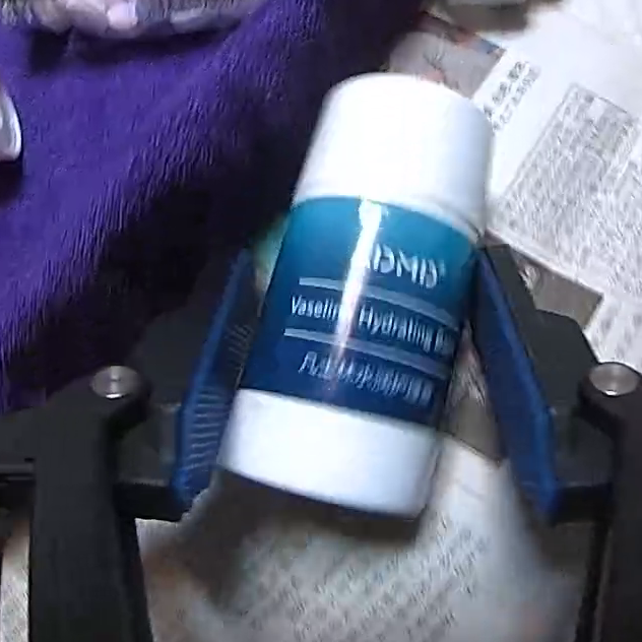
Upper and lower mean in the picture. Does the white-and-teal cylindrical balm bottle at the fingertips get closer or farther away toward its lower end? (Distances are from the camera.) Closer.
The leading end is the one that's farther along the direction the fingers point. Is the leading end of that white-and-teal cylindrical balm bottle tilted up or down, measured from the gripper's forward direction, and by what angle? Up by 36°.
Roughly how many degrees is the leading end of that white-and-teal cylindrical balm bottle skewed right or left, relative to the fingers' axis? Right by 16°.
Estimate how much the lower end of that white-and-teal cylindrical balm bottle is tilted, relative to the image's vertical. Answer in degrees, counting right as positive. -13
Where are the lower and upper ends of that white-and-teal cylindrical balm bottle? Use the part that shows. (319, 500) and (419, 79)
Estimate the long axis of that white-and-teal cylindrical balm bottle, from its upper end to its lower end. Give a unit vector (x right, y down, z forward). (-0.25, 0.92, -0.30)
